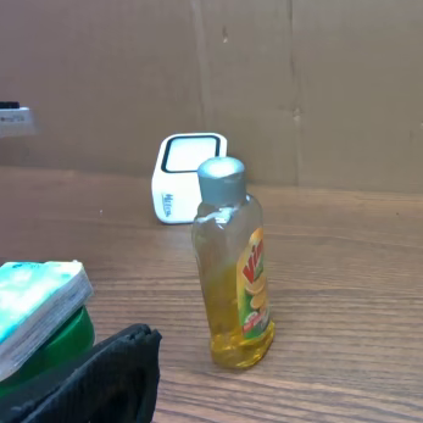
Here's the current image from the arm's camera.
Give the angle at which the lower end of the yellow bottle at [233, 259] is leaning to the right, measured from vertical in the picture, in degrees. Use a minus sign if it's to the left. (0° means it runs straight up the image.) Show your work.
Ends: lower [247, 366]; upper [220, 157]
Result: 7

